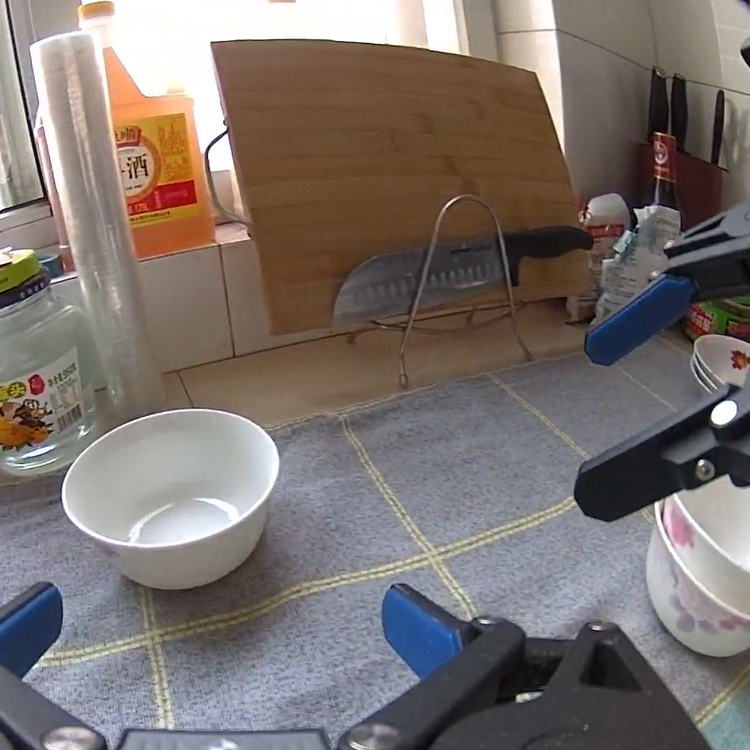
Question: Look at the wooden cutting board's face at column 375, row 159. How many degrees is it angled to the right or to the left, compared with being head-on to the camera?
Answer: 29° right

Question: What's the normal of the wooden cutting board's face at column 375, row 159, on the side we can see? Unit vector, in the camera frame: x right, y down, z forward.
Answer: x=0.45, y=0.04, z=-0.89

